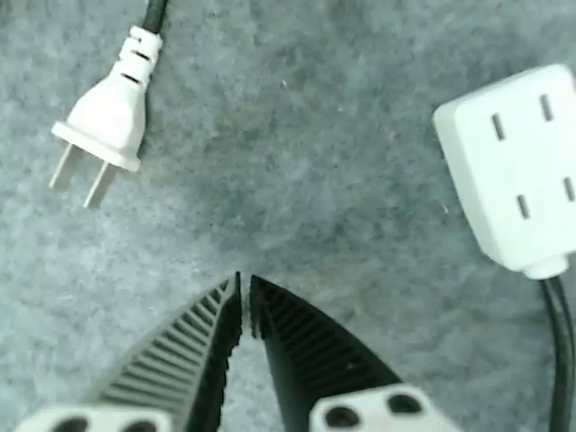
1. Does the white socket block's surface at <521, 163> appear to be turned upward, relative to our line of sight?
Nope.
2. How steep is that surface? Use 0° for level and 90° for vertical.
2 degrees.
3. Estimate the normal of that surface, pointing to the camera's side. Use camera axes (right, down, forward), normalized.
[-0.05, 0.24, -0.97]
